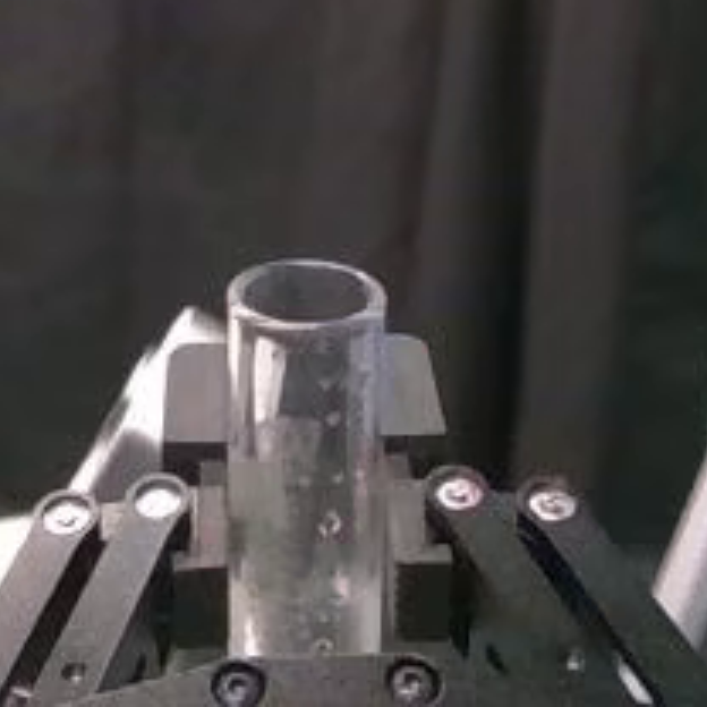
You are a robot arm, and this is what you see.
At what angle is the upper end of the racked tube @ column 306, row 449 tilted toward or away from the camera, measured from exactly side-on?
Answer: 17° toward
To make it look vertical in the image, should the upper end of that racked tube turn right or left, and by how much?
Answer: turn it 2° right
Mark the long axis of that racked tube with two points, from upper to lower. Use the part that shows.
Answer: column 299, row 264 and column 314, row 652
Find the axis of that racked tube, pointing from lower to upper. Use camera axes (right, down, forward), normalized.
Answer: (-0.03, -0.97, -0.23)
